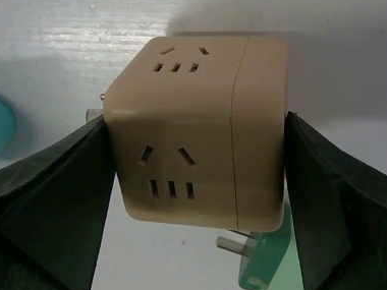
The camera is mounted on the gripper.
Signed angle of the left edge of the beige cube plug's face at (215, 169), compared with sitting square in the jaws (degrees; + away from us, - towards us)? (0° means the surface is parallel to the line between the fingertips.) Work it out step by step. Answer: Normal (right, down, forward): (-0.19, 0.57, -0.80)
Line between the fingertips: (1.00, 0.01, -0.06)
Result: 8
